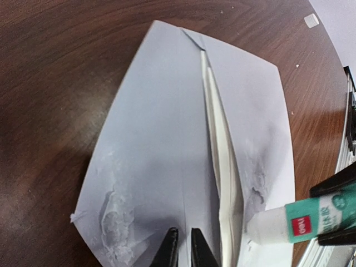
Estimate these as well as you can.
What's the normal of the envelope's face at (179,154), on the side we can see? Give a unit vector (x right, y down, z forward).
[0.44, -0.15, -0.89]

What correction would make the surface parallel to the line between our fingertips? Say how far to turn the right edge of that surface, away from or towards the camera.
Turn it 28° towards the camera.

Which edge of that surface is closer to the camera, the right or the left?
Left.

